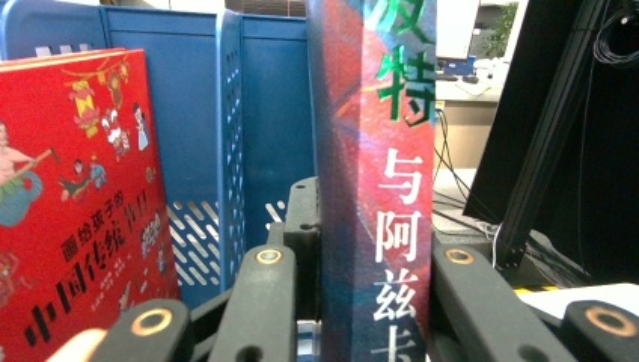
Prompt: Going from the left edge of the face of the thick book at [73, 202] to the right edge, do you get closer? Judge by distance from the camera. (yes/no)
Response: no

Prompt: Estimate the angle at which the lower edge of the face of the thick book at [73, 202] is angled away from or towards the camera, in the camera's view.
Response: away by 4 degrees

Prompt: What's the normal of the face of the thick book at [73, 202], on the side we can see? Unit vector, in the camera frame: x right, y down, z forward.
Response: x=0.99, y=0.03, z=0.11

